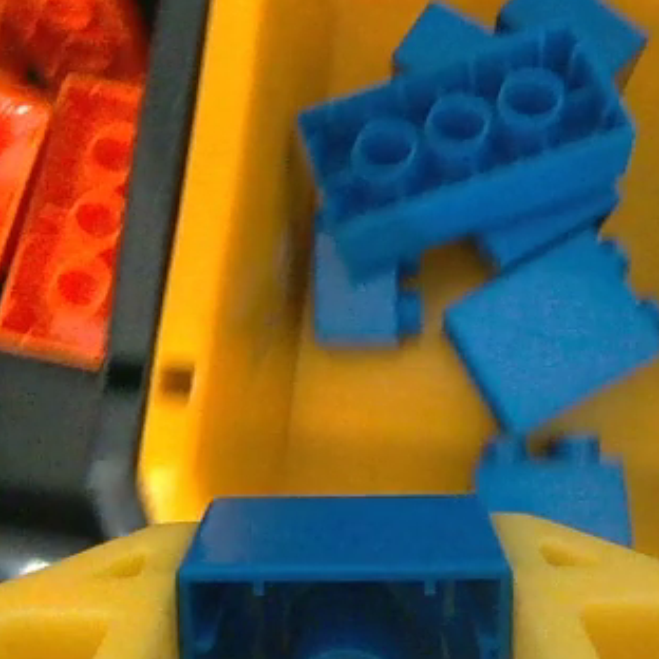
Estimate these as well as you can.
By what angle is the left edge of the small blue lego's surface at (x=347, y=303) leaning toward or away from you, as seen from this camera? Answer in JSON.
{"direction": "away", "degrees": 8}

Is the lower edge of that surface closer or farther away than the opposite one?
Closer

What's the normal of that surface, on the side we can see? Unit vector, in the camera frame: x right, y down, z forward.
[-0.15, -0.14, -0.98]

